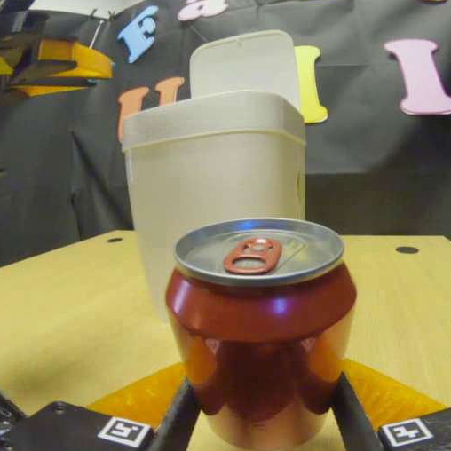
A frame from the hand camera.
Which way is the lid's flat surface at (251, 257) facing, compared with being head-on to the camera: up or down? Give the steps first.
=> Normal (right, down, forward): (-0.10, -0.94, -0.32)
Result: Up
